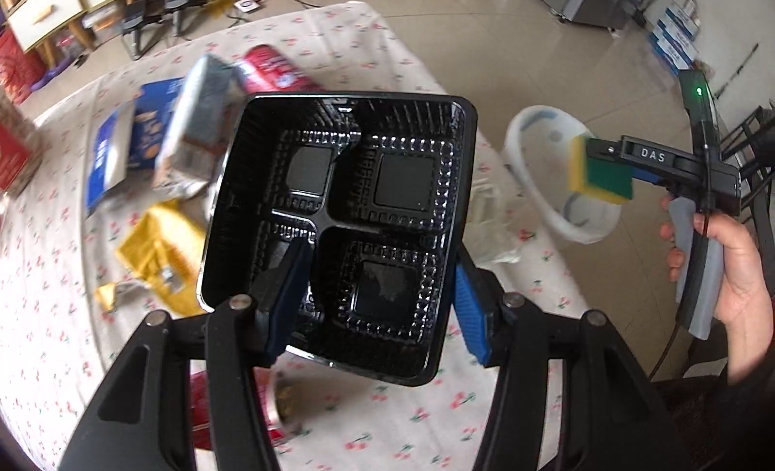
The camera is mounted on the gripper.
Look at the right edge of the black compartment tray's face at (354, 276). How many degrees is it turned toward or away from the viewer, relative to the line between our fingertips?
16° toward

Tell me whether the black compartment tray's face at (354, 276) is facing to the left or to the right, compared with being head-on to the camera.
Left

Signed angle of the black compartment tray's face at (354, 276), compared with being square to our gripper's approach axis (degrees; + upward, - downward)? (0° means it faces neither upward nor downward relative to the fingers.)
34

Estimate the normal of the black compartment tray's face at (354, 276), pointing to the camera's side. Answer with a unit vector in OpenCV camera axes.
[-0.22, -0.11, -0.97]

